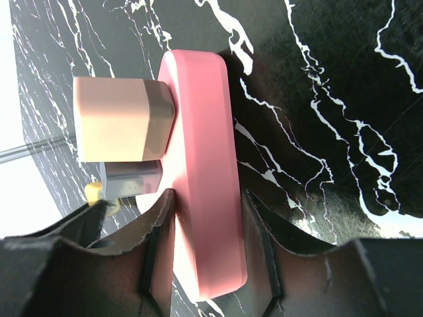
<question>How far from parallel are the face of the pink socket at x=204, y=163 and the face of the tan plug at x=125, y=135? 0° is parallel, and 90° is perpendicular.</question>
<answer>50 degrees</answer>
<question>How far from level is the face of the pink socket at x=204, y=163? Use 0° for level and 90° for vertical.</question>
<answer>65 degrees</answer>
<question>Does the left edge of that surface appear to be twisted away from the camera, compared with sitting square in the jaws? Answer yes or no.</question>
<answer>no</answer>
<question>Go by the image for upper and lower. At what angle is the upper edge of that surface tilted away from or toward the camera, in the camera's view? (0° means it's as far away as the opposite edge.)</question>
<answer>0 degrees</answer>
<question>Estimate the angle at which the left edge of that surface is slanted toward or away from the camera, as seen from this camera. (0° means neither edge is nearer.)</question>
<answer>toward by 13 degrees</answer>
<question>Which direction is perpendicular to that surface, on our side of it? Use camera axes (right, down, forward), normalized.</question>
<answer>x=0.25, y=-0.02, z=-0.97</answer>
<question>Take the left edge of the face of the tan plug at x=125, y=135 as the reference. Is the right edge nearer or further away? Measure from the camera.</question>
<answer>further away</answer>
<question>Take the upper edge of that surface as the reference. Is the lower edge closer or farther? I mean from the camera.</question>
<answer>farther</answer>
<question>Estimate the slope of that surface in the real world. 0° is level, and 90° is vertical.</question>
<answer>66 degrees</answer>
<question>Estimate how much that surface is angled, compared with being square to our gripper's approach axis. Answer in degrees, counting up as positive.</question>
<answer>-2</answer>
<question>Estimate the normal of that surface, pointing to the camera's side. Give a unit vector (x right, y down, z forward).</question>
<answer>x=0.31, y=0.74, z=-0.60</answer>
